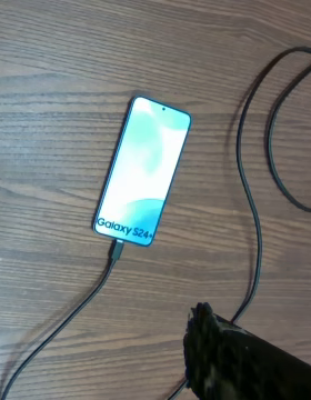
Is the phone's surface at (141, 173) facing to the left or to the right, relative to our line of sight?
To the right
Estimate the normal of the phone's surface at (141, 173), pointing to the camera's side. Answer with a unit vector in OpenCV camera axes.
[0.50, 0.12, -0.86]
